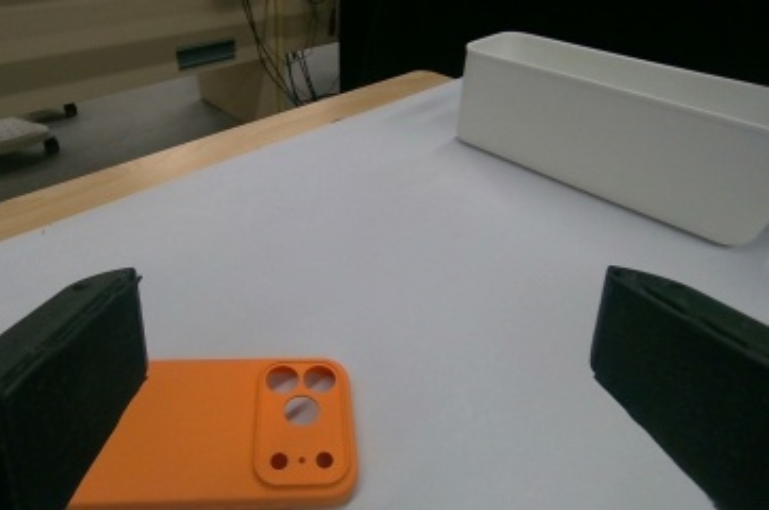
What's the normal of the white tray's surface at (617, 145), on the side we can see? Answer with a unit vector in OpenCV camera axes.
(-0.66, 0.47, -0.59)
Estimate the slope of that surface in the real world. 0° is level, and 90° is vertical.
86 degrees.
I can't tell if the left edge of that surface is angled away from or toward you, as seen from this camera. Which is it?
Away from me.
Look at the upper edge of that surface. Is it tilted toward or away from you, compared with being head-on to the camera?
Toward me.
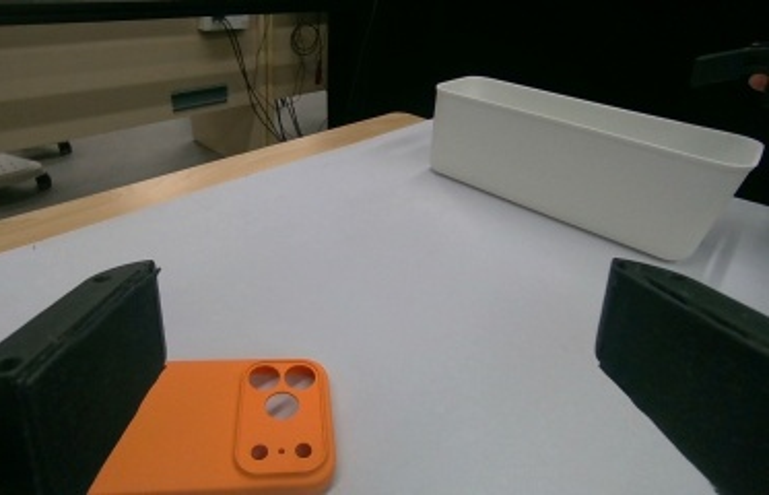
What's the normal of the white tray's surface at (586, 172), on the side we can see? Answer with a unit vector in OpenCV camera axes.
(-0.63, 0.41, -0.66)
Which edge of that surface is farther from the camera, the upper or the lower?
The lower edge.
